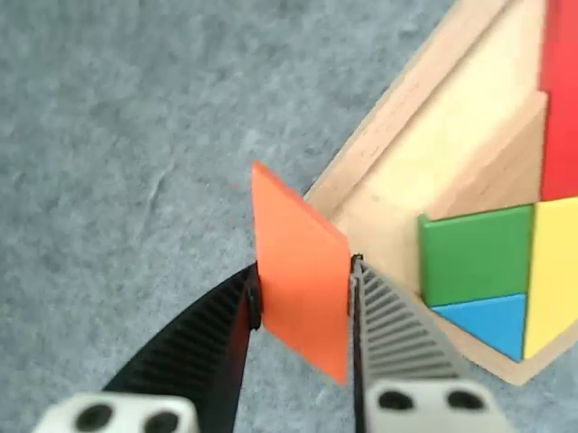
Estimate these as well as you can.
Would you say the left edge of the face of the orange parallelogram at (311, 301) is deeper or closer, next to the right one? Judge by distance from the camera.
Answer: deeper
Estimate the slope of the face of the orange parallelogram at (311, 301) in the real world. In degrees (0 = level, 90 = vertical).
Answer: 17°
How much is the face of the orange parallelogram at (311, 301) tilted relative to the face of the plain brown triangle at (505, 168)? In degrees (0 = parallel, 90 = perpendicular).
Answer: 17°
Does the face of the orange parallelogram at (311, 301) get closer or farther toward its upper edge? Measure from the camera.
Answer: closer
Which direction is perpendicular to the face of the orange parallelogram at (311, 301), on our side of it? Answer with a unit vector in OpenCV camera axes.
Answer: x=-0.31, y=0.47, z=-0.83
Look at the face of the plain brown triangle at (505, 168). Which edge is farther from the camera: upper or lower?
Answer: lower
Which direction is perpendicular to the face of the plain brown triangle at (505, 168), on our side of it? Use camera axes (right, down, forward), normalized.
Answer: x=-0.02, y=0.41, z=-0.91
